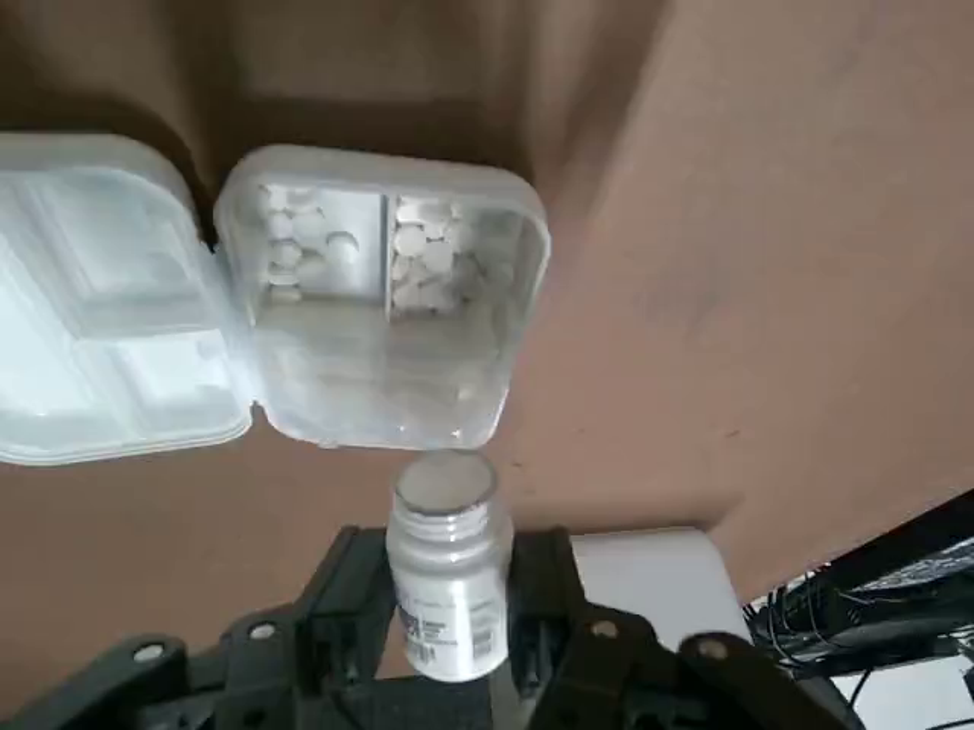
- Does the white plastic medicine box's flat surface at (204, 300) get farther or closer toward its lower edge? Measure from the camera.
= farther
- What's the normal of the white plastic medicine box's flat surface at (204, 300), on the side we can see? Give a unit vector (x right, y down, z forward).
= (0.13, 0.81, -0.57)
